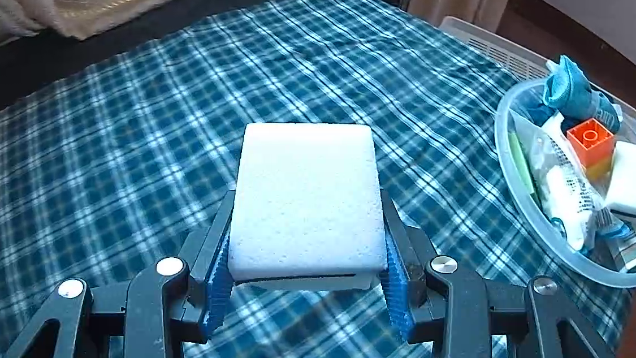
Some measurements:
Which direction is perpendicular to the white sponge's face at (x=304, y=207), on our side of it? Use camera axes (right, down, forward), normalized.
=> [0.05, -0.50, -0.86]
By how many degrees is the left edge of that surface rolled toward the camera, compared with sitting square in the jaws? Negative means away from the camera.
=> 1
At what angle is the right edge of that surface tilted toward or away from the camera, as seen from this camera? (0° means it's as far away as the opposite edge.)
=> Away by 1°.
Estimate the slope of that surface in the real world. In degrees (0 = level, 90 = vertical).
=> 3°.
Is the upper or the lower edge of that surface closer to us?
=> Lower.
